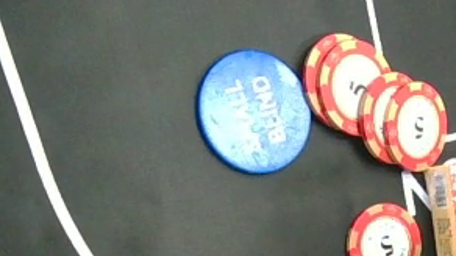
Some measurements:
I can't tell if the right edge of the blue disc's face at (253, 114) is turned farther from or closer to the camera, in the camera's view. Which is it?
Farther.
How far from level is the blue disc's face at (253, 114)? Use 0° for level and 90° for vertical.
0 deg.
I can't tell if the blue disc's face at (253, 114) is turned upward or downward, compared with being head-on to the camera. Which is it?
Up.
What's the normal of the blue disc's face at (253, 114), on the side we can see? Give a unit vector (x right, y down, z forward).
(0.27, -0.15, -0.95)
